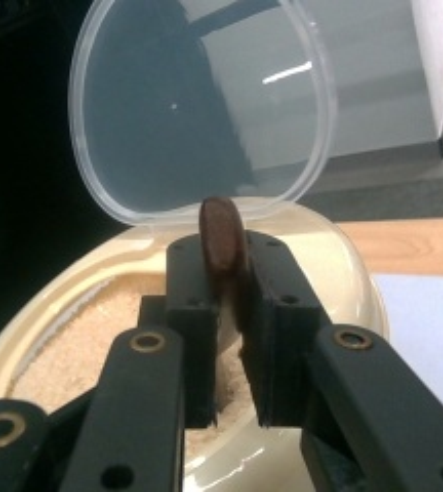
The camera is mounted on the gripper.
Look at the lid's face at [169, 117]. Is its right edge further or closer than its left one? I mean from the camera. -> Closer
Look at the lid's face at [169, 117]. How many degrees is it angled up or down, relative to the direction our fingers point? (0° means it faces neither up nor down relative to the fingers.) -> Down by 9°
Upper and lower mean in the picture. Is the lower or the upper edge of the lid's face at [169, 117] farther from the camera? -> Lower
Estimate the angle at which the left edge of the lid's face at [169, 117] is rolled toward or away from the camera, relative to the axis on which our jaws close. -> Away by 36°
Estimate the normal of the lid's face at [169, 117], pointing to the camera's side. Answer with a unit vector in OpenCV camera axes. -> x=-0.52, y=0.36, z=-0.77
